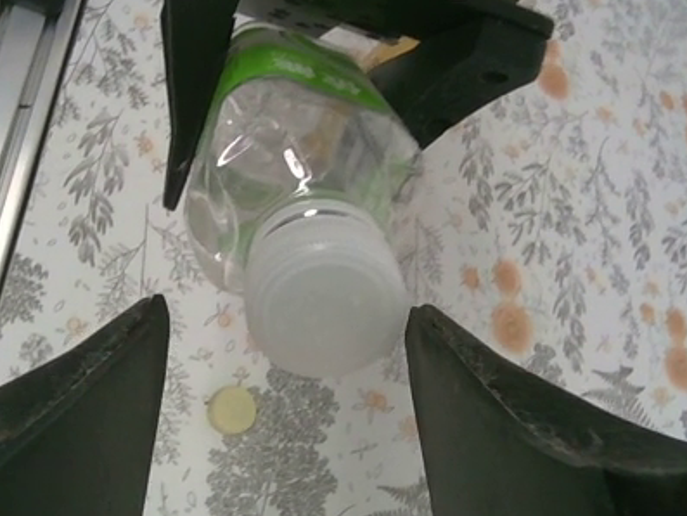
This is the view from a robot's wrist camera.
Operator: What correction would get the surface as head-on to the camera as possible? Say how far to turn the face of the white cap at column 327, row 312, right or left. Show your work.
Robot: Normal (right, down, forward): (0.16, 0.48, -0.86)
Result: Turn it 9 degrees left
